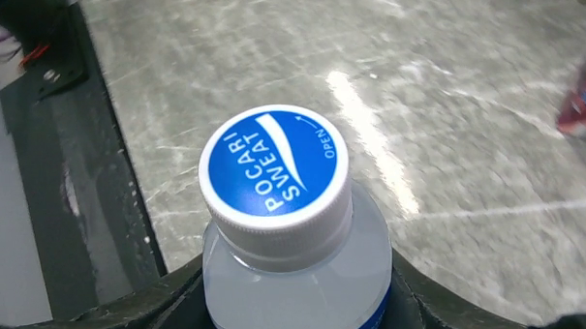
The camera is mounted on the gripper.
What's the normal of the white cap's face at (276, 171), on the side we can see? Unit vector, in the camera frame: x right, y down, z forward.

[-0.10, -0.55, -0.83]

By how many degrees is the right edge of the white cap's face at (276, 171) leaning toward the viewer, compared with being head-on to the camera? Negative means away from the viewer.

9

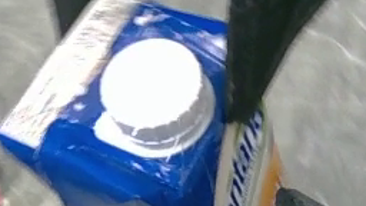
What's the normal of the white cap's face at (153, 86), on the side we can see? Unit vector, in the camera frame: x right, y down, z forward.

[-0.17, -0.48, -0.86]

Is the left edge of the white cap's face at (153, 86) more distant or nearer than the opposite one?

More distant

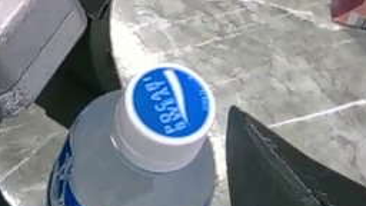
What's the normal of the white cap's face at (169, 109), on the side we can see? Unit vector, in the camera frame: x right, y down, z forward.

[0.26, -0.38, -0.89]

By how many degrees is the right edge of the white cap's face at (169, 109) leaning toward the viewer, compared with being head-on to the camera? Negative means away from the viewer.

-15

